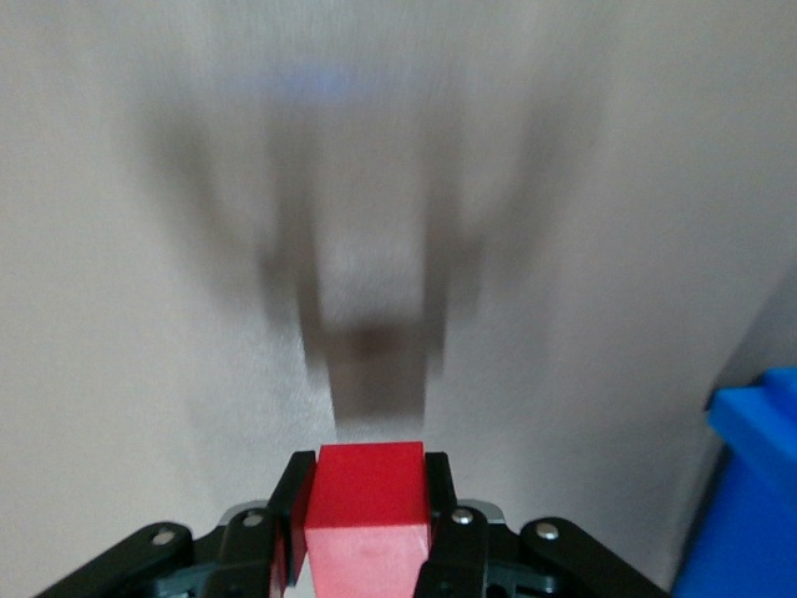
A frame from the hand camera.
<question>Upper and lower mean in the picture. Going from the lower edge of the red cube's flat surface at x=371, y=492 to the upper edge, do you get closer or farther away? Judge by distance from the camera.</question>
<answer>farther away</answer>
